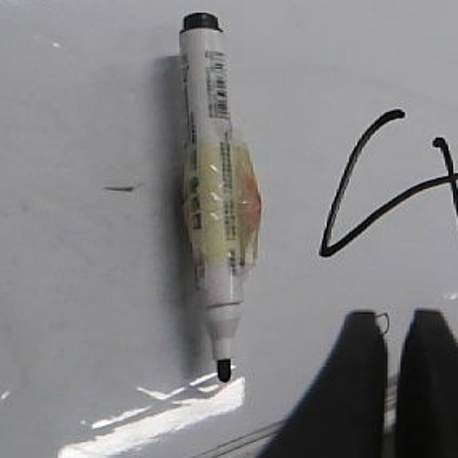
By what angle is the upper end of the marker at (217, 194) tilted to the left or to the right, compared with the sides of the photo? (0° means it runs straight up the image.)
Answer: 4 deg left
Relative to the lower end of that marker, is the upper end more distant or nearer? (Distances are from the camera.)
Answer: more distant
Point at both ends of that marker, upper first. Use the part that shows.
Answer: (203, 13) and (230, 381)
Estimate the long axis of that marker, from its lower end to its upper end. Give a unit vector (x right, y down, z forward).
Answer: (-0.09, -0.99, 0.12)
